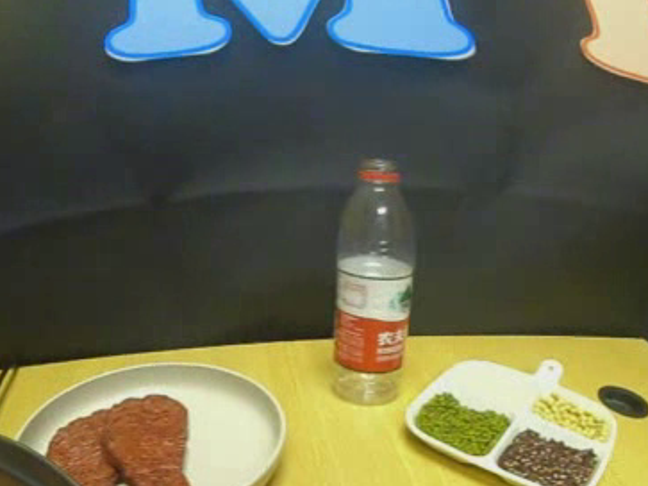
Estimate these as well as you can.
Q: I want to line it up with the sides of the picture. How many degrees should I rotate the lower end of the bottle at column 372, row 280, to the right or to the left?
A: Turn it right by 3 degrees
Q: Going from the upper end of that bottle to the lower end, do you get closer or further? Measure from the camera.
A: Further
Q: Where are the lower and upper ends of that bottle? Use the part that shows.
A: column 362, row 402 and column 377, row 159
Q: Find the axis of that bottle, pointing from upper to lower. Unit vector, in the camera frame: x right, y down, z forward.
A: (-0.04, 1.00, 0.07)
